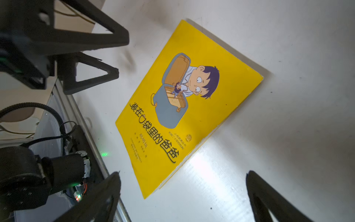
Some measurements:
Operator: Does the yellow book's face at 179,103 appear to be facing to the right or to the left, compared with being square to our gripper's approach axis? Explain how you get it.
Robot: Normal (right, down, forward): [-0.48, -0.10, -0.87]
Fingers: [0.03, -0.46, 0.89]
Result: left
